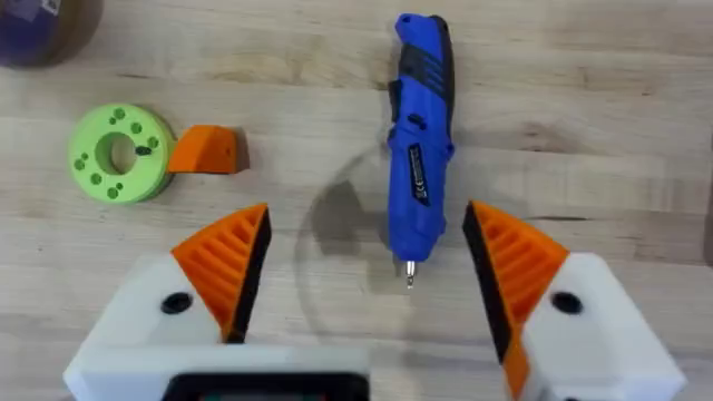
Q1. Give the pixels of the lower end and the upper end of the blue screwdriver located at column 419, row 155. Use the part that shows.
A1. column 409, row 287 and column 429, row 13

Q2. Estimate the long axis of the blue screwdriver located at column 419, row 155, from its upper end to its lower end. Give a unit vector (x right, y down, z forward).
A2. (-0.07, 1.00, 0.02)

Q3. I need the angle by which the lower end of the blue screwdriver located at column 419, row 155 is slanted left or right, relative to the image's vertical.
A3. 4 deg left

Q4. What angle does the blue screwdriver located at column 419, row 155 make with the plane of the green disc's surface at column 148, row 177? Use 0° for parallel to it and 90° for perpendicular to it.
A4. 2 deg

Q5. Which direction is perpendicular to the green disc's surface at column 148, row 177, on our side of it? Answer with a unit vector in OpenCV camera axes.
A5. (-0.05, 0.05, -1.00)

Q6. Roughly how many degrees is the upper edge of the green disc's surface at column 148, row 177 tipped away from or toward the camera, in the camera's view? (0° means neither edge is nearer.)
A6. 0 deg

